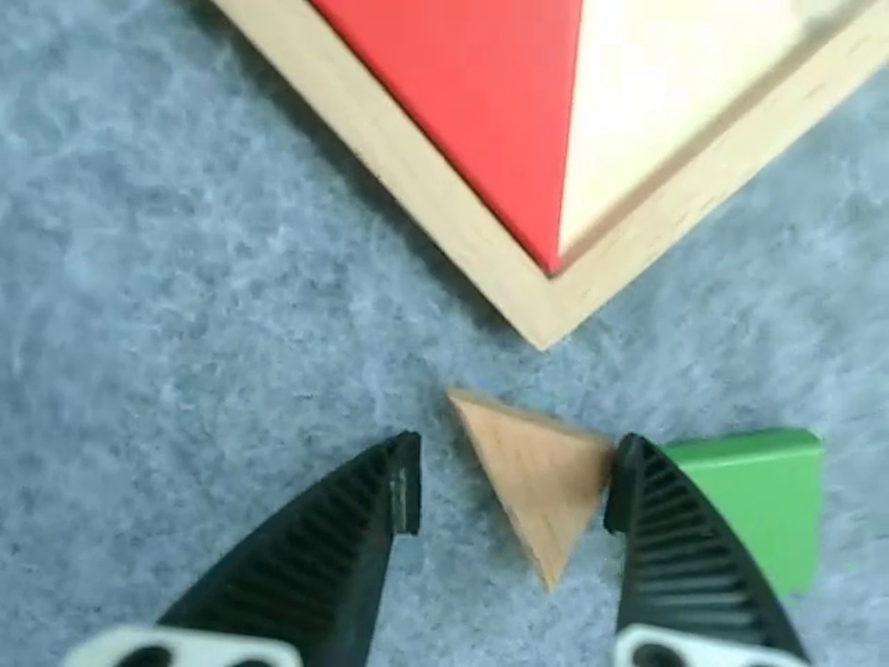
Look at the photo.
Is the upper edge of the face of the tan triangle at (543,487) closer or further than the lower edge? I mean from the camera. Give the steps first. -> Normal (right, down, forward): (0.09, 0.22, -0.97)
Result: closer
